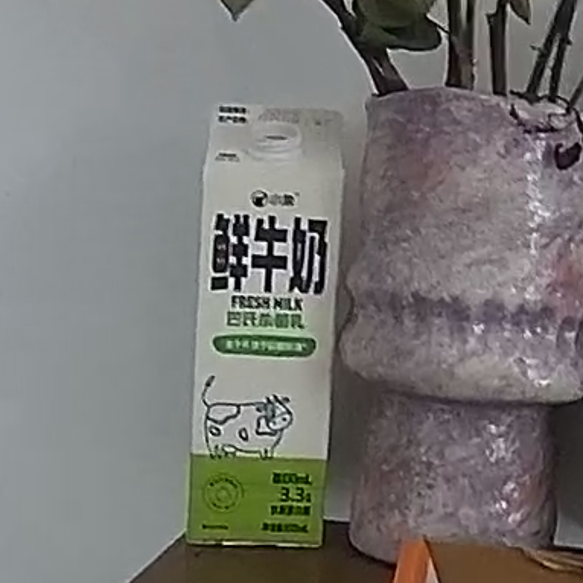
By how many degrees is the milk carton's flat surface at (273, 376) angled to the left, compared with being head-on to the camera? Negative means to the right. 0
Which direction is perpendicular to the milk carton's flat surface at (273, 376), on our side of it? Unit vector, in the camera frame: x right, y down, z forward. x=0.02, y=0.04, z=-1.00
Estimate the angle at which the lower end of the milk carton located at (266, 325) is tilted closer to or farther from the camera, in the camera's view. 4 degrees farther
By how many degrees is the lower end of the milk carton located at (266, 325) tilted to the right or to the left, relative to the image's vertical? 2 degrees left
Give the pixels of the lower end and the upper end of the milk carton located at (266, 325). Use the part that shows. (258, 545) and (277, 107)
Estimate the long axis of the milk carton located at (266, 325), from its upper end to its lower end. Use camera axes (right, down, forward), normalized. x=-0.04, y=1.00, z=0.04
